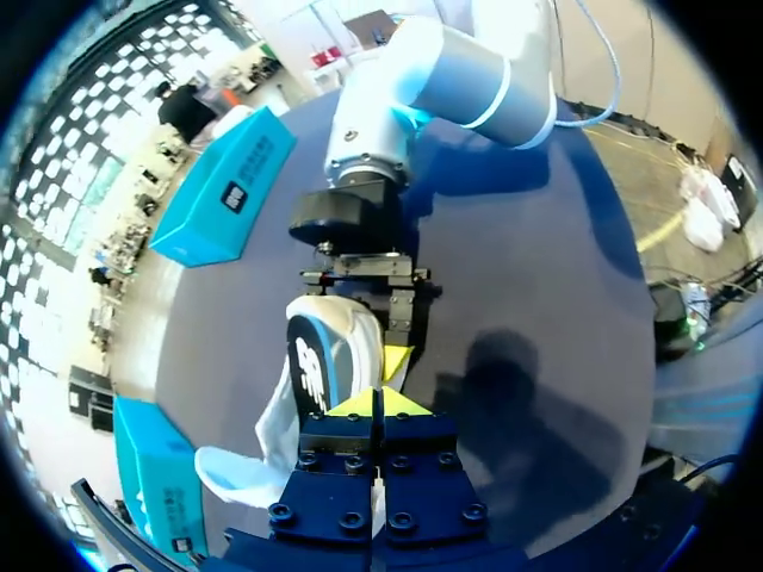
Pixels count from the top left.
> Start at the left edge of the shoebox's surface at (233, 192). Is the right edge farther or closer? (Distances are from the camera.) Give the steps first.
Normal (right, down, forward): x=0.91, y=0.01, z=-0.41
Result: farther
